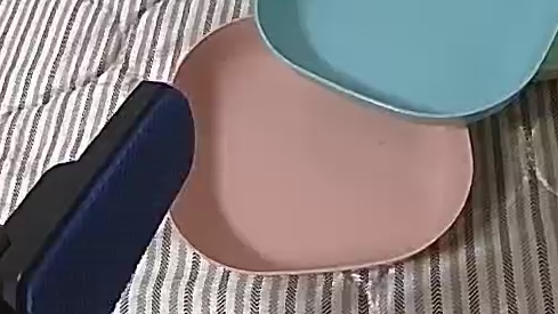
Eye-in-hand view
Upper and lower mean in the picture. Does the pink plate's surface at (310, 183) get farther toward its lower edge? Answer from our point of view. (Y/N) N
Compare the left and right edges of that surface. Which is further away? the left edge
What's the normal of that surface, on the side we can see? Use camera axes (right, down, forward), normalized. x=-0.25, y=-0.41, z=-0.87
